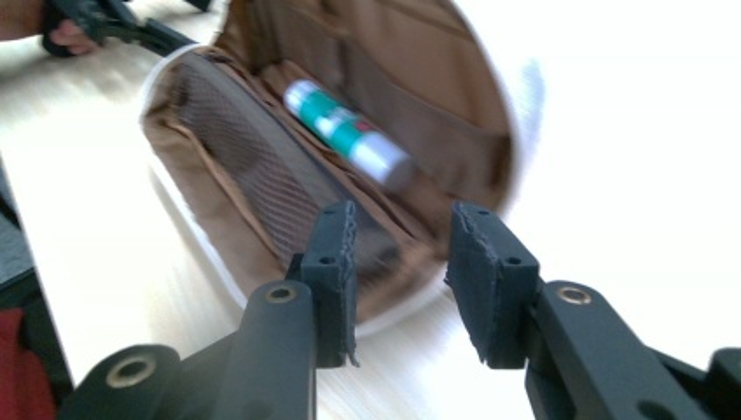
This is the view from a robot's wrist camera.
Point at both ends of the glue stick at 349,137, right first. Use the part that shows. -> 407,183 and 287,88
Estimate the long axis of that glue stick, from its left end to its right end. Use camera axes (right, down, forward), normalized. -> [0.67, 0.60, -0.45]
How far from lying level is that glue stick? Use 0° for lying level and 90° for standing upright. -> 2 degrees
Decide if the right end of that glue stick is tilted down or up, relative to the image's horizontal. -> Down
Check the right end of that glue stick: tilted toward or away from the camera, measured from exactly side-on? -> Toward
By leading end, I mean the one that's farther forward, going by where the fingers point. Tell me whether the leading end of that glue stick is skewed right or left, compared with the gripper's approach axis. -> Left
